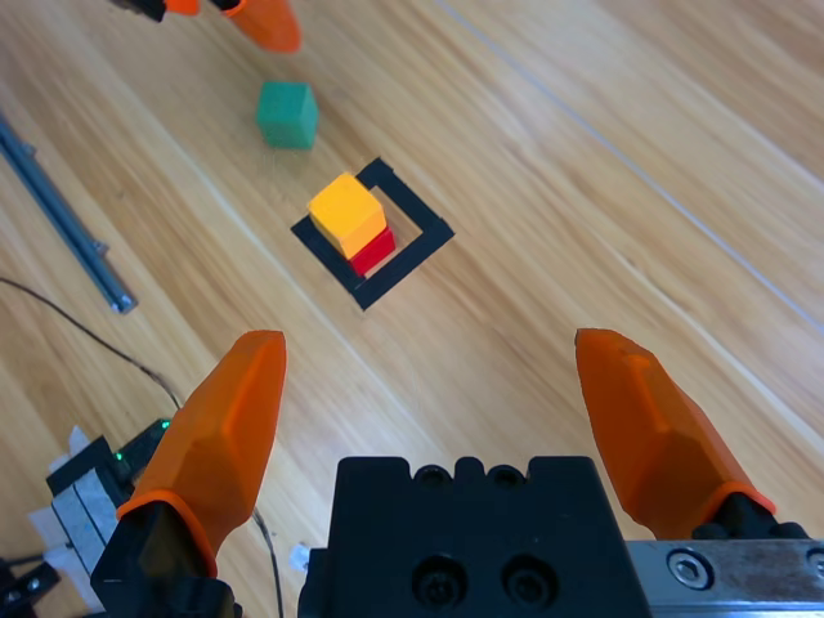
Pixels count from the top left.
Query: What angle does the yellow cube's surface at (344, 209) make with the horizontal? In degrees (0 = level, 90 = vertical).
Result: 1 degree
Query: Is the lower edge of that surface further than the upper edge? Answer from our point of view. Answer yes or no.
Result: no
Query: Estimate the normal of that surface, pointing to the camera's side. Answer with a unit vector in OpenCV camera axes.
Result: [-0.06, -0.26, -0.96]
